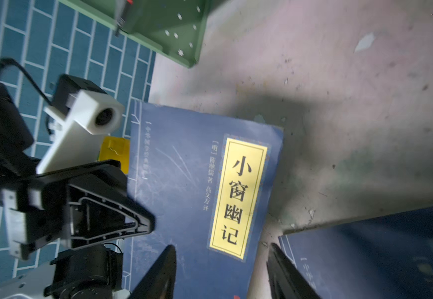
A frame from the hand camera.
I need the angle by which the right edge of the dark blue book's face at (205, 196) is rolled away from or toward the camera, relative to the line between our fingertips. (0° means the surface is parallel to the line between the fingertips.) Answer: 14 degrees toward the camera
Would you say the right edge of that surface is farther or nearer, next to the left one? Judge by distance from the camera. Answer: Nearer
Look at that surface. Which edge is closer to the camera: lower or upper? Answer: The upper edge
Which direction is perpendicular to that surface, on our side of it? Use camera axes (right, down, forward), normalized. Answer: [-0.24, 0.13, -0.96]
